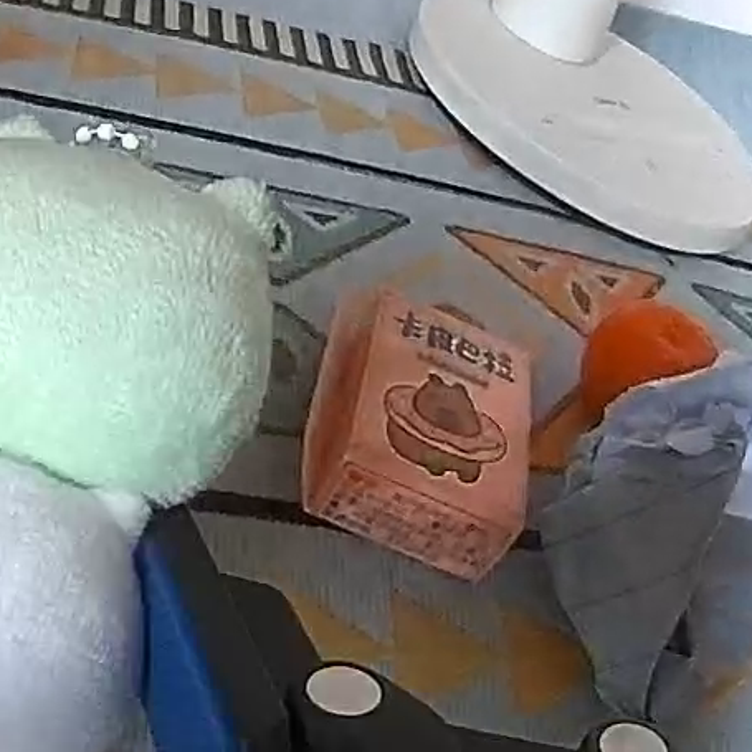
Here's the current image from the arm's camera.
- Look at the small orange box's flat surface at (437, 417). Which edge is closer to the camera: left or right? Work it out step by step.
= Normal (right, down, forward): [0.42, -0.65, -0.63]
Result: Left
